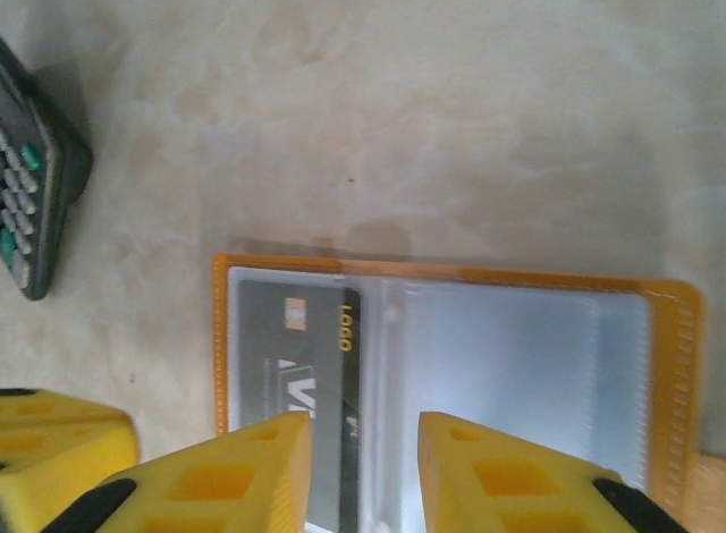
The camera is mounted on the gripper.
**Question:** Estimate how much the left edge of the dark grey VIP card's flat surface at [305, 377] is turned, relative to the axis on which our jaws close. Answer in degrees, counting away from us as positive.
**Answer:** 31

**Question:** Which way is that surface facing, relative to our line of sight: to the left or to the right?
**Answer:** Left.

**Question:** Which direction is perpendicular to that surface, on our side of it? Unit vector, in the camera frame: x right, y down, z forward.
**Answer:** x=-0.51, y=0.04, z=-0.86

